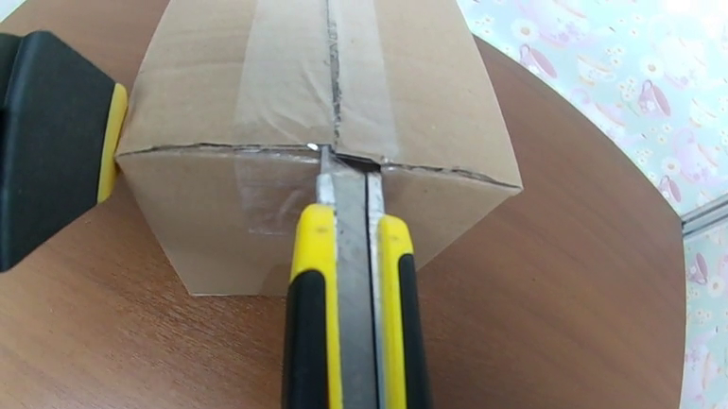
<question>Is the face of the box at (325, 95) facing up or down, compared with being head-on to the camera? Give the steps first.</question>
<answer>Normal (right, down, forward): (0.24, -0.44, -0.87)
Result: up</answer>
